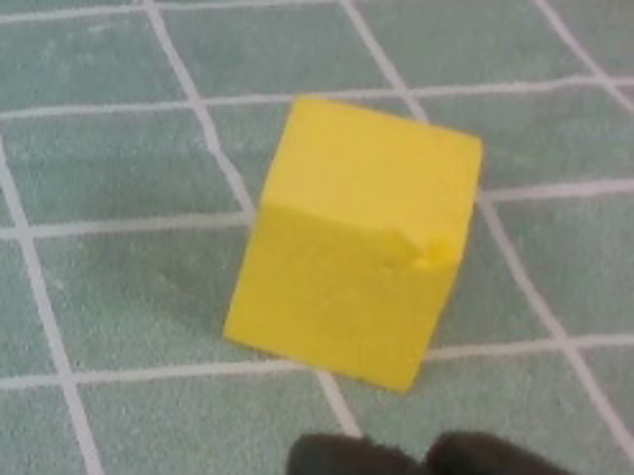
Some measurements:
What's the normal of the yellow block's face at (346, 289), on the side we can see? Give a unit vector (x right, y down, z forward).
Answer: [-0.17, 0.58, -0.80]
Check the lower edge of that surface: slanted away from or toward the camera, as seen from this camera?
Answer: Away
